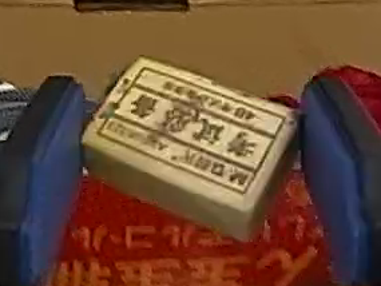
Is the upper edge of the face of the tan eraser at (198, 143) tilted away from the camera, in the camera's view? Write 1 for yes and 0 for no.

1

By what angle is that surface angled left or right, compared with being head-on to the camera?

1° left.

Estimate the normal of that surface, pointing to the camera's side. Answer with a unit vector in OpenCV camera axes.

(-0.02, -0.61, -0.80)

